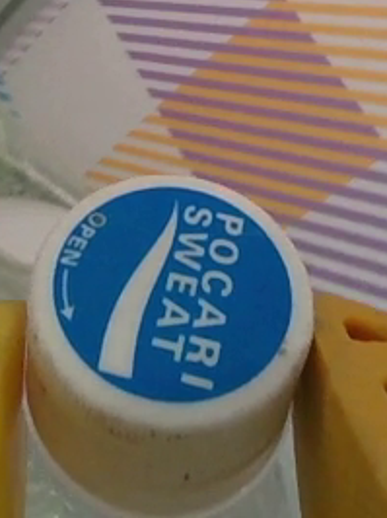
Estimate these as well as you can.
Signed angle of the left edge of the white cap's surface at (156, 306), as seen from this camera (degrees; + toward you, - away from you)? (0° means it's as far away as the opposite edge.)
6
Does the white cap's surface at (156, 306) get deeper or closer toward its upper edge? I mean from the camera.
Deeper.
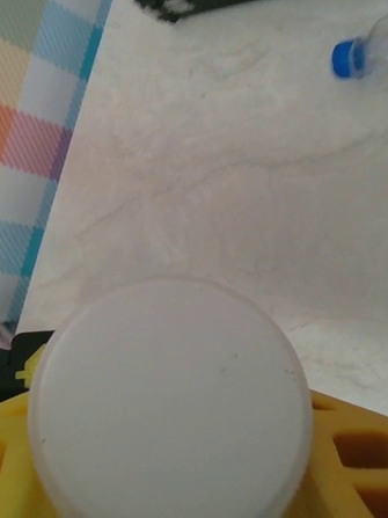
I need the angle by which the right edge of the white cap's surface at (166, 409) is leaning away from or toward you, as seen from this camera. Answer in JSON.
{"direction": "away", "degrees": 1}
